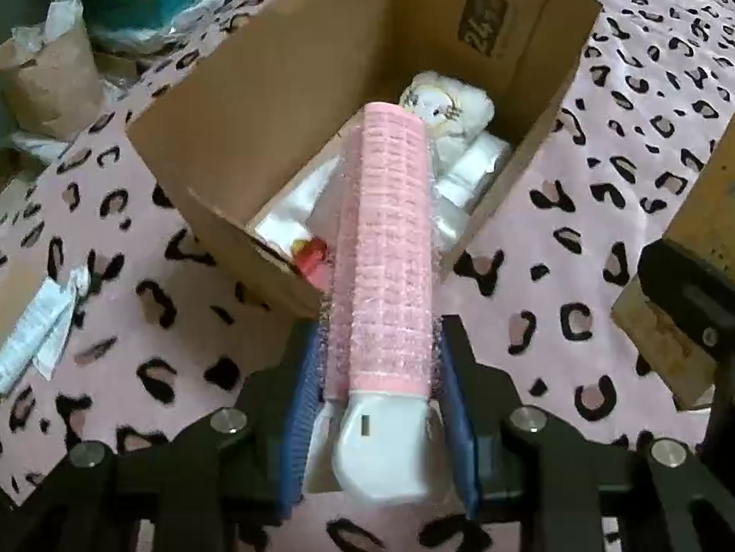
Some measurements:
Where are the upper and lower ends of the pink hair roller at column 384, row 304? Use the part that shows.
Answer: column 384, row 102 and column 383, row 505
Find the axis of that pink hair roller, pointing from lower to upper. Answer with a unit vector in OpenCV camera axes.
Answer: x=0.02, y=-0.92, z=0.40
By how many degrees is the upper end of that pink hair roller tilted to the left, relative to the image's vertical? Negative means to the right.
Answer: 0
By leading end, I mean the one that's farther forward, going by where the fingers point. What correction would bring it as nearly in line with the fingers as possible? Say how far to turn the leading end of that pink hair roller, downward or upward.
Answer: turn it down by 43°
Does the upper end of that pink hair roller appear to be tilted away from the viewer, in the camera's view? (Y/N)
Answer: Y
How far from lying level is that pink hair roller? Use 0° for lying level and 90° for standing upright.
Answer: 3°
